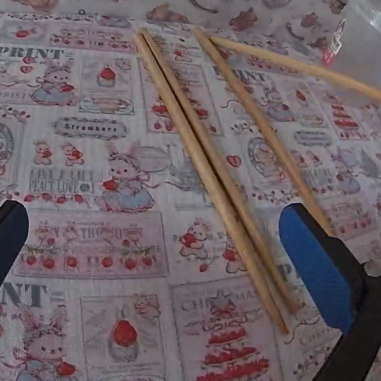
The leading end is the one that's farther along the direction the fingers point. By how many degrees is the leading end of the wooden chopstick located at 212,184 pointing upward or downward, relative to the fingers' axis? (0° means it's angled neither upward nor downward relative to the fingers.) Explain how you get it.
Ends: upper 134,34; lower 284,334
Axis, lower to upper (right, down, forward): (-0.41, -0.87, 0.28)
Fingers: (-0.13, -0.49, 0.86)
Result: 40 deg upward

